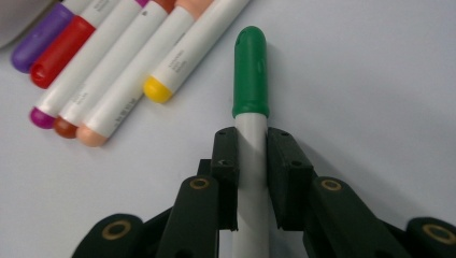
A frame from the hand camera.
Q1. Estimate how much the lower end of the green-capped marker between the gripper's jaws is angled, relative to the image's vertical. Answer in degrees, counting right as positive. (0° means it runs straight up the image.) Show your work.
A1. Ends: lower (251, 116); upper (250, 26)
Result: 1

